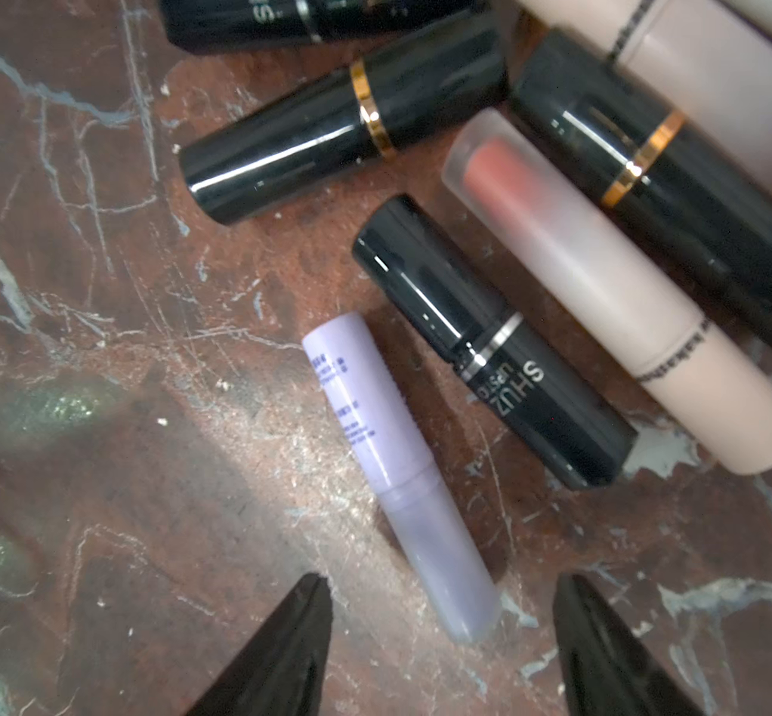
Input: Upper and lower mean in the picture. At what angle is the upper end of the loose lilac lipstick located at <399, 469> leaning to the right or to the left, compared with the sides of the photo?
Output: To the left by 27°
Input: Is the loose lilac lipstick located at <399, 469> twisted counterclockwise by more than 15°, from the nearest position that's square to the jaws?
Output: Yep
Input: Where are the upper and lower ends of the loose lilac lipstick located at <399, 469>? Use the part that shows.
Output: <325, 323> and <484, 637>
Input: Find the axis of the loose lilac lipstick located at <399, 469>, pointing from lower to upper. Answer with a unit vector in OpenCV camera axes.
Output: (-0.47, -0.88, 0.02)
